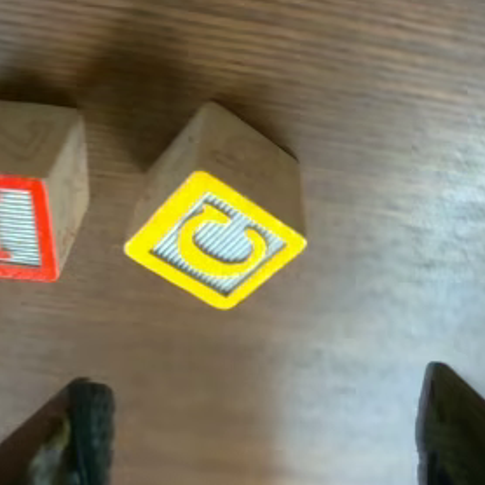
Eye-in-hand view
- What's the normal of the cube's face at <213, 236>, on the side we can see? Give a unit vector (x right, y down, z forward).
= (-0.05, 0.64, -0.76)
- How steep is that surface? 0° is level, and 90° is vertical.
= 1°
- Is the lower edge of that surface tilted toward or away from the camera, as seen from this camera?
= away from the camera
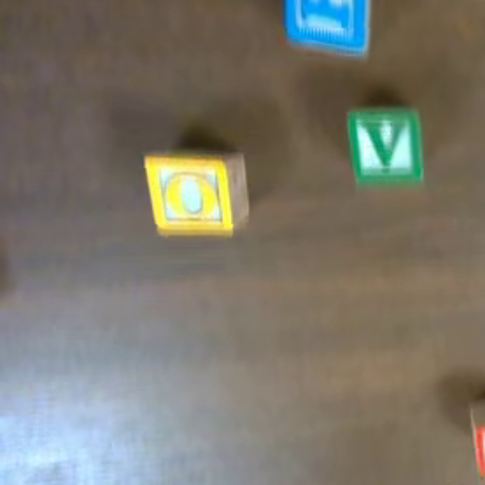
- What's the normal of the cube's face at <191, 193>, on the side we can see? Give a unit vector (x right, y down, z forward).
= (-0.23, 0.24, -0.94)
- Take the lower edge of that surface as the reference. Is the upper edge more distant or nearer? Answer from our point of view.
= nearer
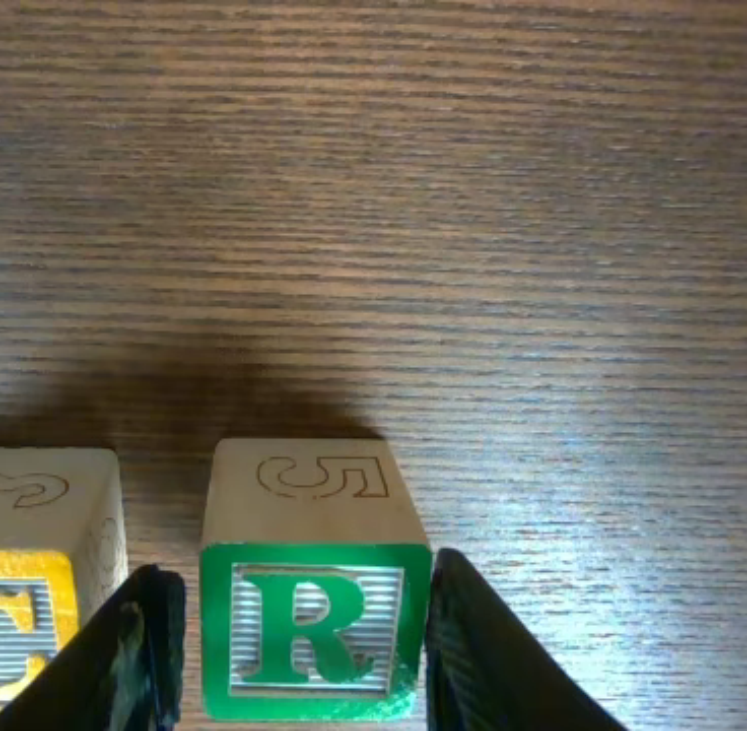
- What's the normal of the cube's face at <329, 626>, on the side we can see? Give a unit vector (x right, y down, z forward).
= (0.13, 0.25, -0.96)
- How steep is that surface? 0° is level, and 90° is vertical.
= 4°
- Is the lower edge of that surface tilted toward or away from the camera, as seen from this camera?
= away from the camera
